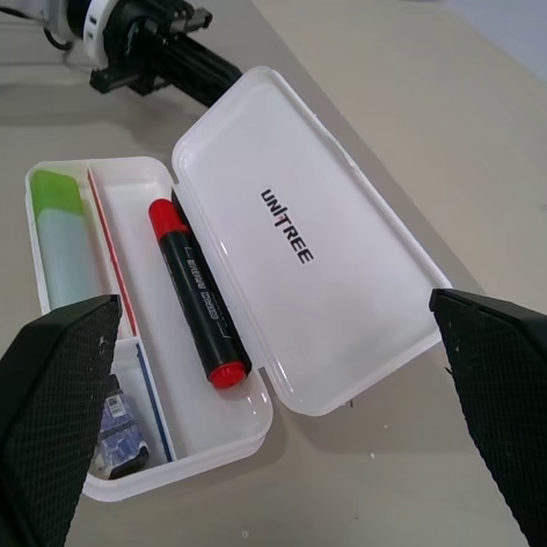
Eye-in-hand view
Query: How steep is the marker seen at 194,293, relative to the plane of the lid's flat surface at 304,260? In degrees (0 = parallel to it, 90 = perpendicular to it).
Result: 2°
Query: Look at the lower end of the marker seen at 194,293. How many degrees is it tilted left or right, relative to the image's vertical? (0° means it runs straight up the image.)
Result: 21° right
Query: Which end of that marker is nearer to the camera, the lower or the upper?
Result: Lower
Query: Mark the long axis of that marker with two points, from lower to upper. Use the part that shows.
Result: 230,387 and 159,199
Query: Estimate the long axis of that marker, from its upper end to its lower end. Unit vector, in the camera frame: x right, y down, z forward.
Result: [0.39, 0.75, -0.53]
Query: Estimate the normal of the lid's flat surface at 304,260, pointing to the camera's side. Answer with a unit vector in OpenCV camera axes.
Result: [-0.53, -0.25, -0.81]
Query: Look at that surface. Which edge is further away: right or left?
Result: Left
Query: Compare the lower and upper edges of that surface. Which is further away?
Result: Upper
